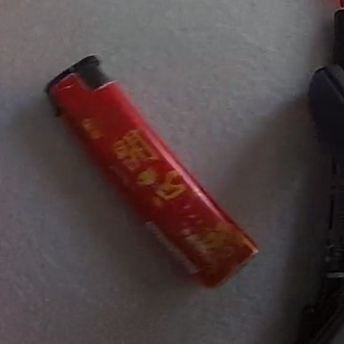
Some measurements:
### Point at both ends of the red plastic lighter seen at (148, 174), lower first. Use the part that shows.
(235, 272) and (69, 67)

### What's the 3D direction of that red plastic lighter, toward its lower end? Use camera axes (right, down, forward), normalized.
x=0.62, y=0.78, z=-0.02

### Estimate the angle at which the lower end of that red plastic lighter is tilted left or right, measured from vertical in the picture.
39 degrees right

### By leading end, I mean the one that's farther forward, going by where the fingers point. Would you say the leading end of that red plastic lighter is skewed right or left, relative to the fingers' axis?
left

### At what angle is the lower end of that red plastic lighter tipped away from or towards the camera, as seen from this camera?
3 degrees towards

